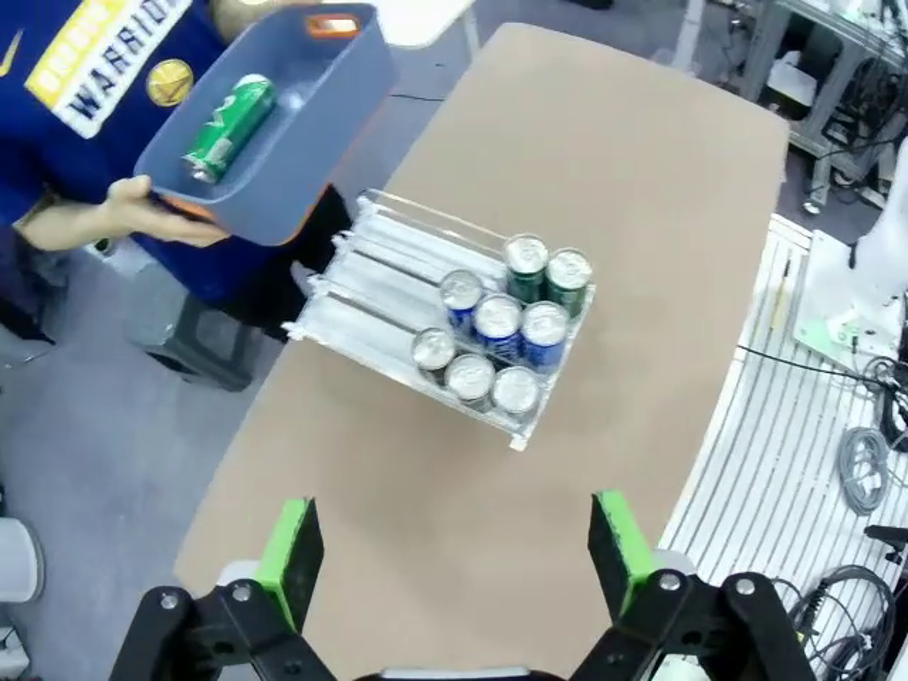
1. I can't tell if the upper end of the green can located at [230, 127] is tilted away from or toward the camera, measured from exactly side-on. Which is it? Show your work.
Ends: upper [268, 79]; lower [194, 177]
Axis, lower to upper (right, down, forward): [0.45, -0.87, 0.20]
Result: Away
